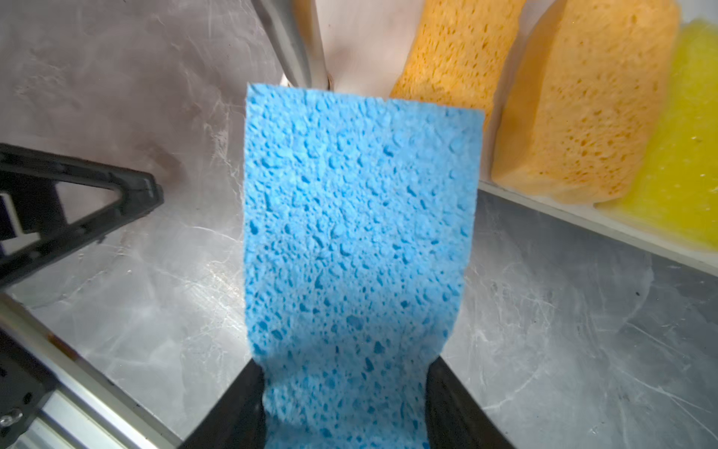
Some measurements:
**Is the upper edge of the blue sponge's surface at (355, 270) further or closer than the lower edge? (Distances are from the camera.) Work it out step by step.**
Normal (right, down, forward): (0.06, 0.12, -0.99)
Result: Closer.

